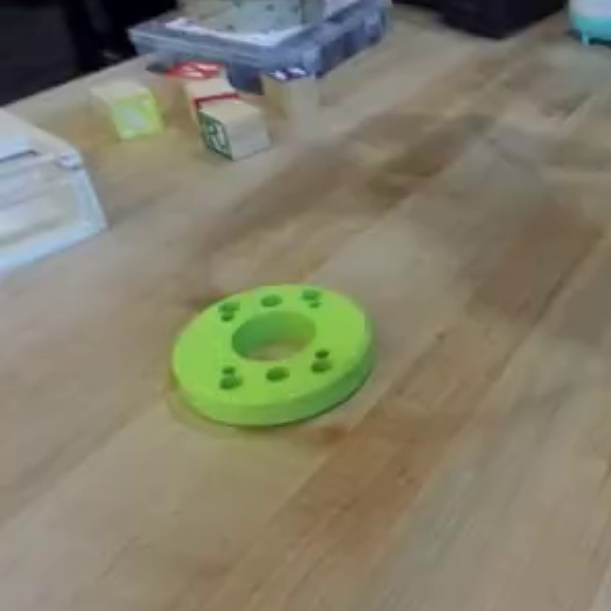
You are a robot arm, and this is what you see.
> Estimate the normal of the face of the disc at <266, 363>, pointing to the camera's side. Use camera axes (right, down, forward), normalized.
(-0.16, -0.78, -0.61)
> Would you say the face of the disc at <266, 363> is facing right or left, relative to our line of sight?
Left
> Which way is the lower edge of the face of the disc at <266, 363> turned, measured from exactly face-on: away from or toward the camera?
Toward
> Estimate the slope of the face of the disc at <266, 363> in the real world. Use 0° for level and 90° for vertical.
1°
